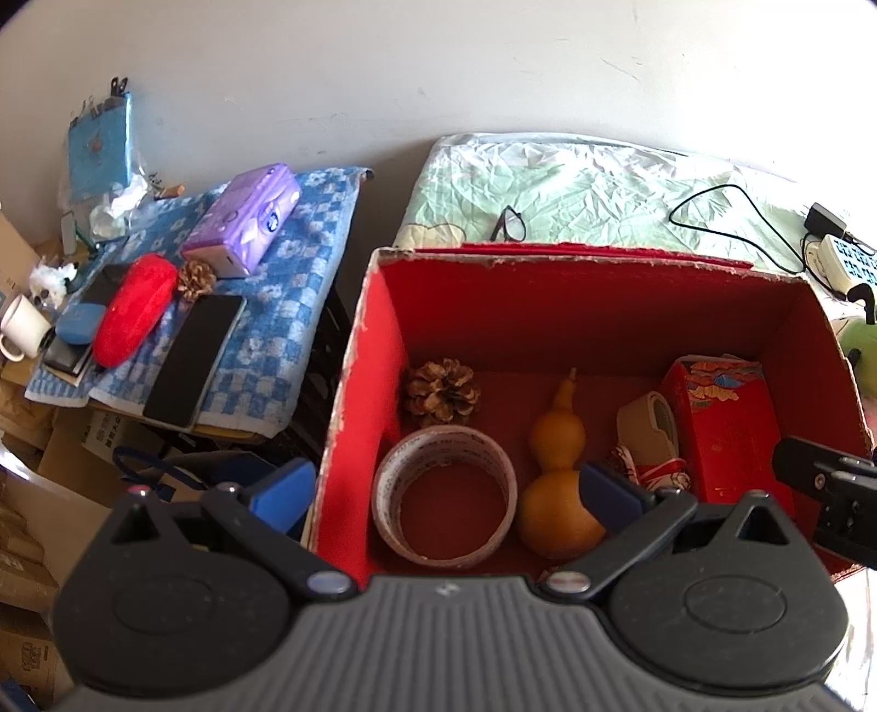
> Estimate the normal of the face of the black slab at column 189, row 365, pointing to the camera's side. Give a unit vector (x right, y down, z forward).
[-0.03, -0.55, -0.84]
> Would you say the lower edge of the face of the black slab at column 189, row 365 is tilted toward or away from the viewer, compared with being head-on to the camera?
toward
